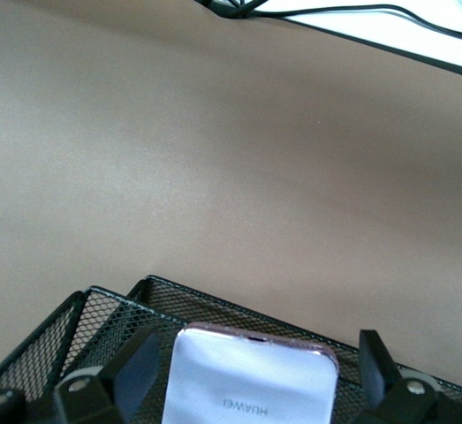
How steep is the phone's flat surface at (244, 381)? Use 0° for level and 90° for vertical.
7°.

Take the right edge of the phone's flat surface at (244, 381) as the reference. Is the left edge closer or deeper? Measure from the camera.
Deeper.

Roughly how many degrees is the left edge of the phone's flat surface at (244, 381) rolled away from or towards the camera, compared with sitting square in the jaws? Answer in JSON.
{"direction": "away", "degrees": 6}

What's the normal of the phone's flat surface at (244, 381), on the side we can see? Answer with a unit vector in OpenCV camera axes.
(-0.25, -0.01, -0.97)

